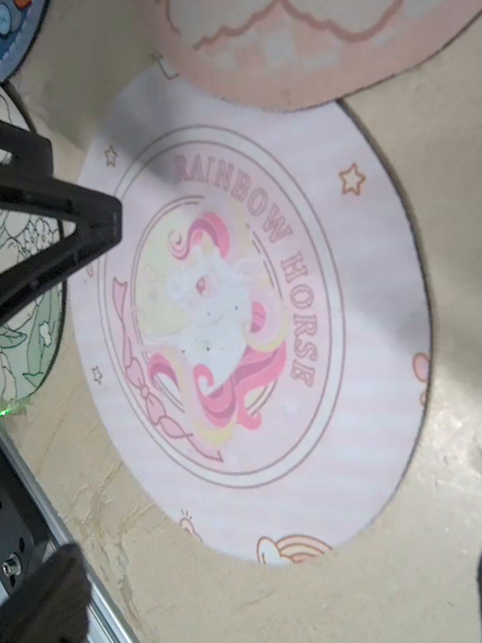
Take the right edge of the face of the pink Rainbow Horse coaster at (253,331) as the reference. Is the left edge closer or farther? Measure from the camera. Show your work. Normal (right, down, forward): [-0.66, 0.17, -0.73]
Result: Farther.
